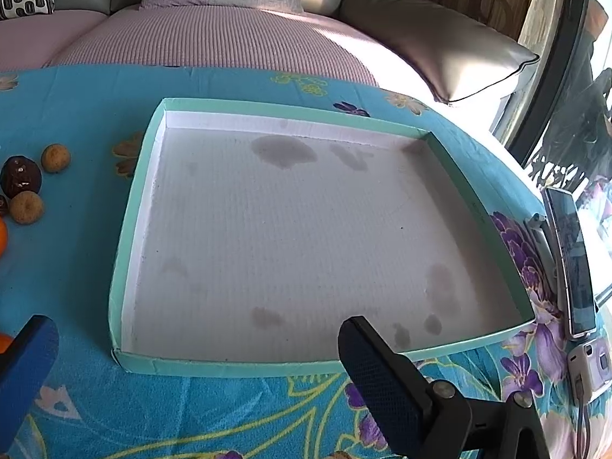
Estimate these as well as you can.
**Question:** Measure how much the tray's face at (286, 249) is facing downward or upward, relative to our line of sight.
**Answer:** Up by 37°

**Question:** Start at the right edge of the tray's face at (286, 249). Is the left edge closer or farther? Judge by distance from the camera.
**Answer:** Closer

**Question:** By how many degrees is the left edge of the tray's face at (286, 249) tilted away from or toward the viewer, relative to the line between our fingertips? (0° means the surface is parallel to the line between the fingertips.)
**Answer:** Toward by 1°

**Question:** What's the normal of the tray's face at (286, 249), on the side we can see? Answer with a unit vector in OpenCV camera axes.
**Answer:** [0.28, -0.64, -0.72]

